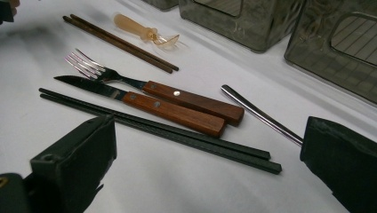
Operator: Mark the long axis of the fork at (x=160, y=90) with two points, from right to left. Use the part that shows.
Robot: (x=243, y=115) and (x=64, y=62)
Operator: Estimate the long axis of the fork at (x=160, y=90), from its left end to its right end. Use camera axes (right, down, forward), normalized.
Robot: [0.87, 0.28, -0.42]
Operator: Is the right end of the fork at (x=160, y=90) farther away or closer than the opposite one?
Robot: closer
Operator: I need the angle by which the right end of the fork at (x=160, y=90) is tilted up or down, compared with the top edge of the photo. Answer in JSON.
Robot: {"direction": "down", "degrees": 17}
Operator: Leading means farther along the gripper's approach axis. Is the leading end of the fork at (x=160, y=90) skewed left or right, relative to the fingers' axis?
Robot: left
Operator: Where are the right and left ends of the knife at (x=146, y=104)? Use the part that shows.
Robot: (x=223, y=129) and (x=56, y=74)
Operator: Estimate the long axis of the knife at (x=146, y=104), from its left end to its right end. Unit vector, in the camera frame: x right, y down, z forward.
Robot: [0.88, 0.27, -0.40]
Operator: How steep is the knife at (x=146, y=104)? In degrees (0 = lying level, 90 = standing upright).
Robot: 3°
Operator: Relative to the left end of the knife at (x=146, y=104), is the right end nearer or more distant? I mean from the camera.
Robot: nearer
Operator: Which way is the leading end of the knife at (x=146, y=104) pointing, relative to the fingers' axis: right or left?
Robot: left
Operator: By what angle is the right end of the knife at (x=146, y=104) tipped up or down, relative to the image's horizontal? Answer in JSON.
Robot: {"direction": "down", "degrees": 18}
